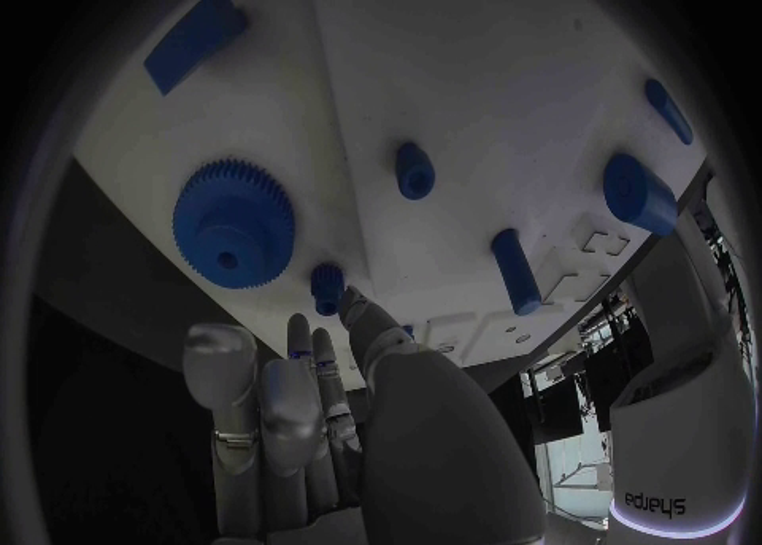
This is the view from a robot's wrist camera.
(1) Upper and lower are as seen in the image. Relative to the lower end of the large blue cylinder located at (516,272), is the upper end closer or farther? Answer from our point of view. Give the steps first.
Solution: Ends: upper (499,233); lower (531,312)
Axis, lower to upper (right, down, forward): x=-0.18, y=-0.78, z=0.60
Result: farther
